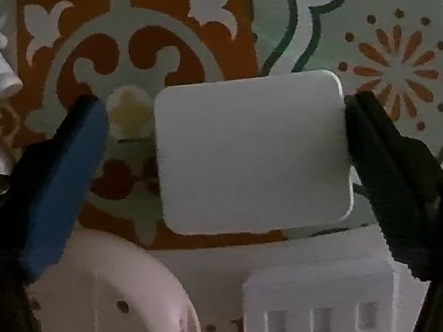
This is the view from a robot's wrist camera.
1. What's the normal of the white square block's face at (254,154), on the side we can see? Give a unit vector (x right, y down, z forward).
(-0.14, 0.15, -0.98)
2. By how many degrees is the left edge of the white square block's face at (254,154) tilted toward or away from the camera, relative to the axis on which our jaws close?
8° away
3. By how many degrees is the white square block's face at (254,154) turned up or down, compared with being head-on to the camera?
7° down
